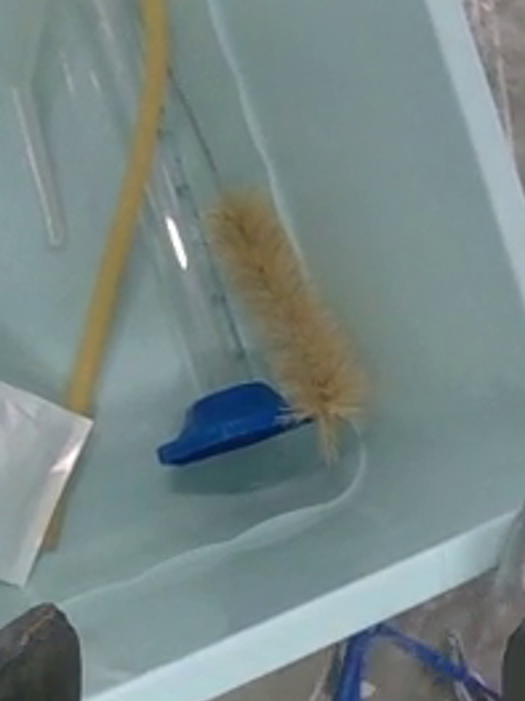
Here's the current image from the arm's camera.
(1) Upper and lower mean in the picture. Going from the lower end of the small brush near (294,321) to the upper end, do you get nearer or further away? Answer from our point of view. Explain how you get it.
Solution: Ends: upper (228,192); lower (357,446)
Axis, lower to upper (right, down, forward): [-0.42, -0.84, 0.35]
Result: further away
